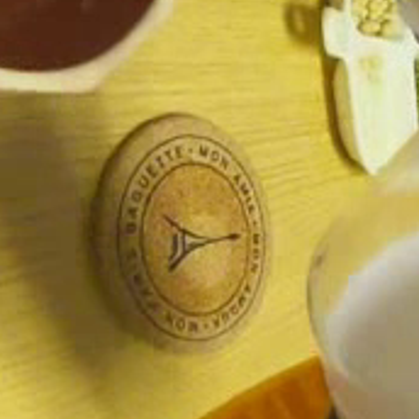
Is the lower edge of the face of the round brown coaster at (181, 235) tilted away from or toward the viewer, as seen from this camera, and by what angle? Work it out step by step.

Normal (right, down, forward): [0.73, -0.08, -0.68]
Result: 5 deg toward.

